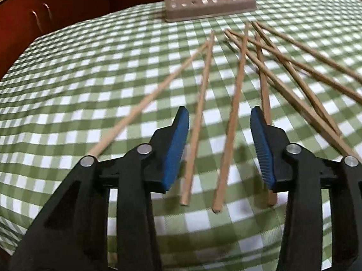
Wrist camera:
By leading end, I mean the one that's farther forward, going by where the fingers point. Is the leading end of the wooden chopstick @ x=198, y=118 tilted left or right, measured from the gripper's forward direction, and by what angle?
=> Right by 4°
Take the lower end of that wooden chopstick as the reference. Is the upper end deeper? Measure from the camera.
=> Yes
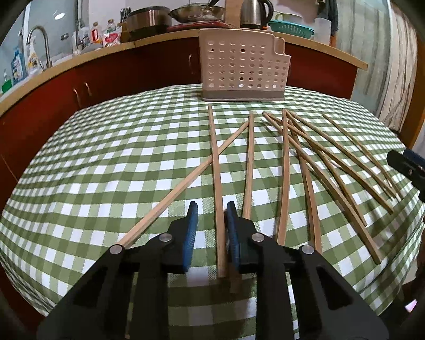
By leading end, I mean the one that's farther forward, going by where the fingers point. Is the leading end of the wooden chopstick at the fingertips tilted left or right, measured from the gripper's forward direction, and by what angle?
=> Left by 2°
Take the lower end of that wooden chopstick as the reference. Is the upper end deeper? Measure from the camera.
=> Yes
